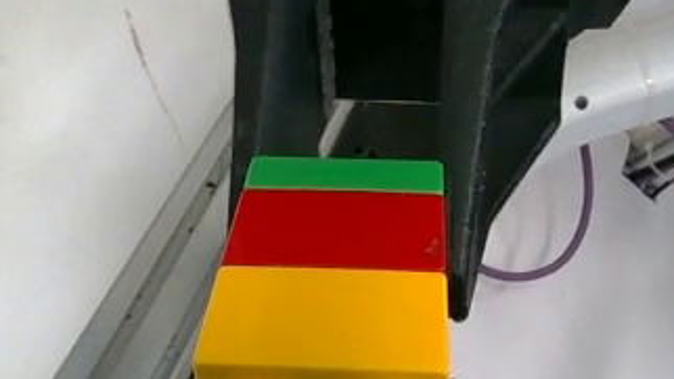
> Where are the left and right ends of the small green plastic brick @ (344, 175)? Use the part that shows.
(246, 172) and (443, 178)
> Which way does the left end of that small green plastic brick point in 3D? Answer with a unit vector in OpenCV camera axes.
(-0.99, -0.03, 0.11)
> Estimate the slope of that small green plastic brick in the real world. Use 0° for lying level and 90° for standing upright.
36°
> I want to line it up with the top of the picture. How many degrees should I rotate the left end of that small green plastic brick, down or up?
turn it down by 2°
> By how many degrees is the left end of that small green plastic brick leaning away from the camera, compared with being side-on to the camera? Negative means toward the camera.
6
